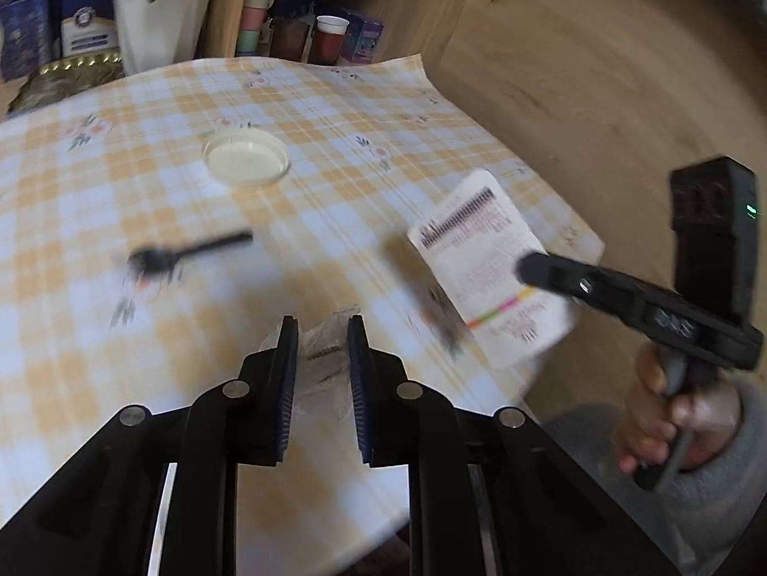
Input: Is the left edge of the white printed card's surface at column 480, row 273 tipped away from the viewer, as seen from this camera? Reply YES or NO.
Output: YES
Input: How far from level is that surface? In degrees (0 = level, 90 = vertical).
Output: 76°.
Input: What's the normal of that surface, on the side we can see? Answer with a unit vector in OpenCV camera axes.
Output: x=-0.56, y=0.25, z=-0.79
